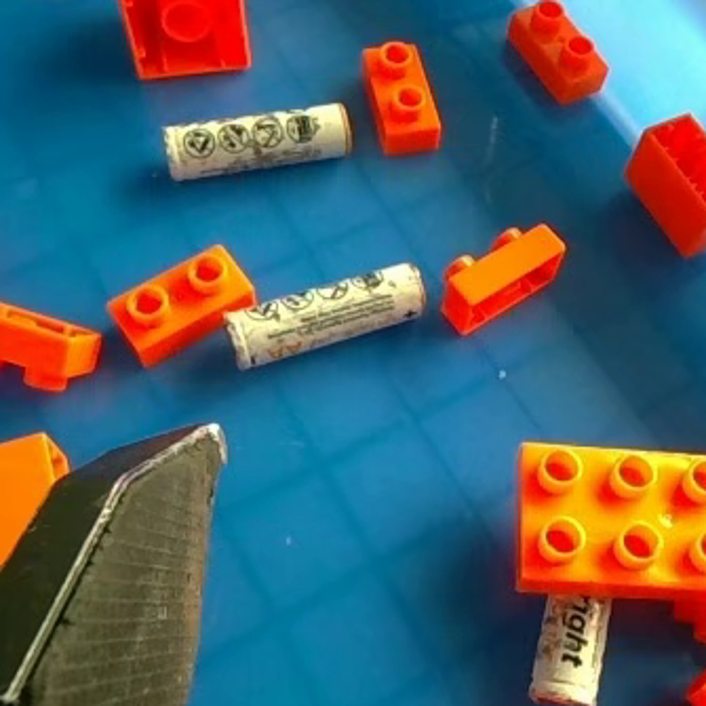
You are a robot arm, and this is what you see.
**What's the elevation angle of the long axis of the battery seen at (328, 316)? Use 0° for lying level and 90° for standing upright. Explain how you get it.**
Ends: right (424, 287); left (231, 345)
Axis, left to right (right, down, forward): [0.94, -0.30, 0.18]
Up: [0.02, -0.48, -0.88]
Result: 0°

